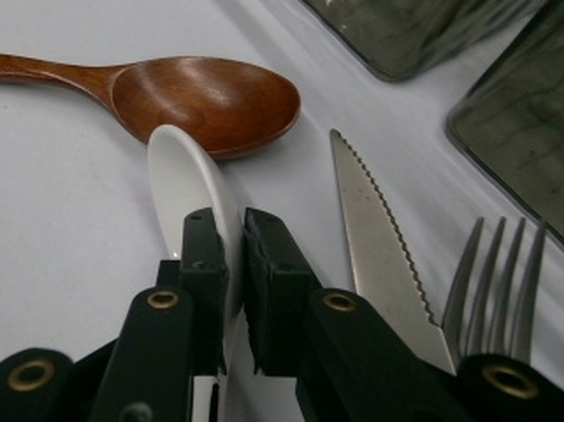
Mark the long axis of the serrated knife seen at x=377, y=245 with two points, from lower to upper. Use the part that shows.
x=427, y=376 and x=333, y=130
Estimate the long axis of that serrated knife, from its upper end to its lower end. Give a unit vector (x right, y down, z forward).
(0.24, 0.89, -0.39)
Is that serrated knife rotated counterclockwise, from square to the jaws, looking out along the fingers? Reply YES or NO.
YES
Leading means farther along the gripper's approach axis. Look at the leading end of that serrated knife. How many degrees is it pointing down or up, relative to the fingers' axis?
Up by 46°
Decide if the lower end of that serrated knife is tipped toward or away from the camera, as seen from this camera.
Toward
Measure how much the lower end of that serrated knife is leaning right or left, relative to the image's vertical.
Right by 21°
